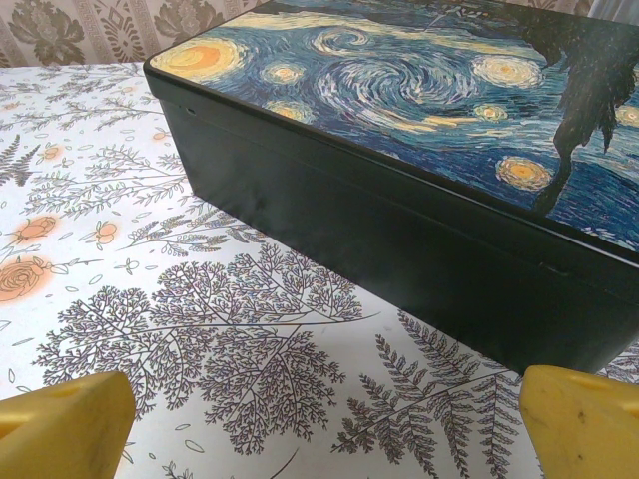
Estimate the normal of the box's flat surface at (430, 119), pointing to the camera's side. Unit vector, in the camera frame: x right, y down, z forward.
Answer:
x=-0.04, y=-0.64, z=-0.76
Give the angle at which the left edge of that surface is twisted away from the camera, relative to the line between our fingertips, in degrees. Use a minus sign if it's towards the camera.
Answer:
1
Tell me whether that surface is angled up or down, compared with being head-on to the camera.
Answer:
Up.
